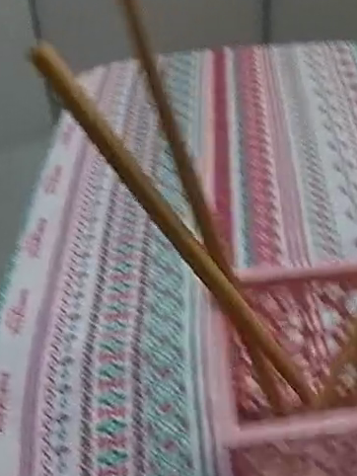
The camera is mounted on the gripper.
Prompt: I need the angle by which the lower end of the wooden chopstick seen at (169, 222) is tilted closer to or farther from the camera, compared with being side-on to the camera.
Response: 16° farther

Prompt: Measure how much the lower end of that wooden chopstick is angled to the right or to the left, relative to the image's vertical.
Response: 38° right

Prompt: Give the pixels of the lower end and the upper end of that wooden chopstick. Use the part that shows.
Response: (310, 399) and (34, 46)

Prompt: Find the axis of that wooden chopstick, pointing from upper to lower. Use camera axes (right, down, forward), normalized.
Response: x=0.60, y=0.75, z=0.26

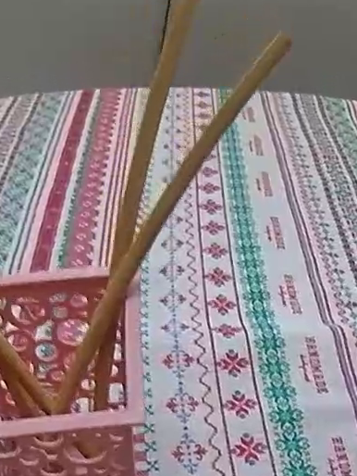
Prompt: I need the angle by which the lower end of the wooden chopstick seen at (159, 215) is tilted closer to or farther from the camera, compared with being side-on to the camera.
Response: 6° farther

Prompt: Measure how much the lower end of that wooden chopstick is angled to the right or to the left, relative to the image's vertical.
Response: 31° left

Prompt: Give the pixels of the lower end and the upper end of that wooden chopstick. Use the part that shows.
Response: (59, 413) and (286, 36)

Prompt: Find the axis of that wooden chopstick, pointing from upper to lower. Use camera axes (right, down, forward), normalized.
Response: x=-0.50, y=0.86, z=0.12

